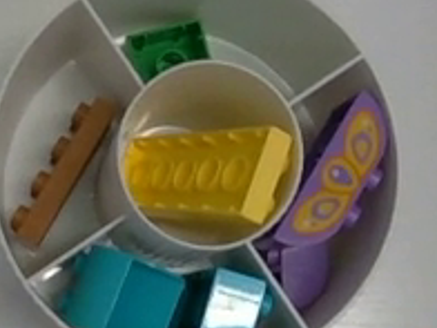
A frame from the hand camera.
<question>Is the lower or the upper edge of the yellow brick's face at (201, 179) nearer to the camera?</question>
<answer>the lower edge</answer>
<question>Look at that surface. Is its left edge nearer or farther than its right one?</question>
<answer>farther</answer>
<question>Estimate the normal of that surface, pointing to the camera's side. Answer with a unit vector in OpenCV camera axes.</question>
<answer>x=-0.40, y=-0.38, z=-0.83</answer>
